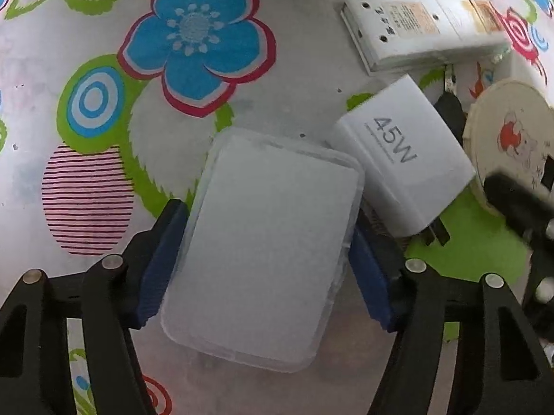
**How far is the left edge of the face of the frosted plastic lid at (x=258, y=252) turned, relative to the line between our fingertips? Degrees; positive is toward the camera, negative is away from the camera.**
-1

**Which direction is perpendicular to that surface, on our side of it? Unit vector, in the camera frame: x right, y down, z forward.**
(0.05, -0.07, -1.00)

